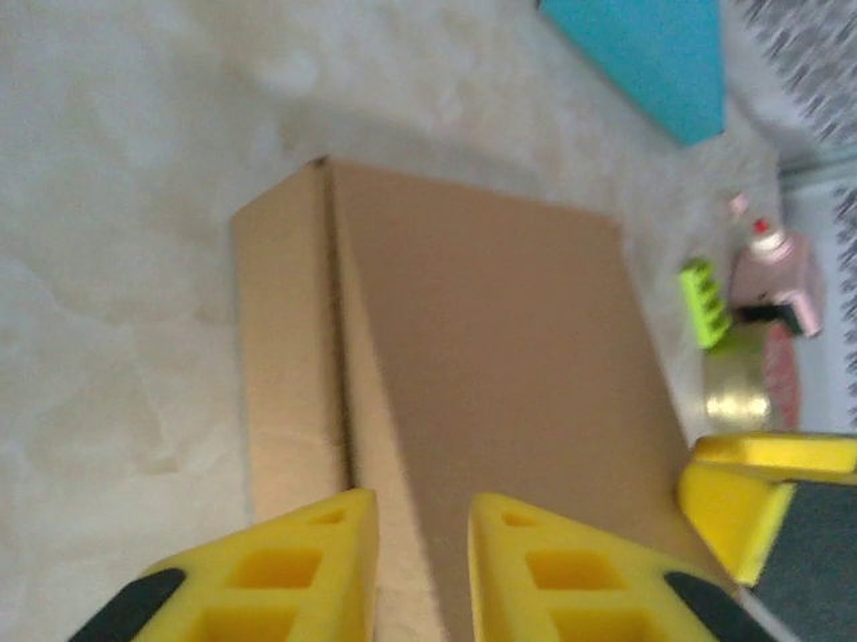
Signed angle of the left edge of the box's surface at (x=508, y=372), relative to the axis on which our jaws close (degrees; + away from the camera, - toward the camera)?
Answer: -38
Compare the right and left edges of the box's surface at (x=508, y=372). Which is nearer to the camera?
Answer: Left
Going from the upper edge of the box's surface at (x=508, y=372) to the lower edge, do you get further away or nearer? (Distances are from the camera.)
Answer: Nearer
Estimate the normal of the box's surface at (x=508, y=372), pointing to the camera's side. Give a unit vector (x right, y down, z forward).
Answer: [0.63, -0.29, -0.72]
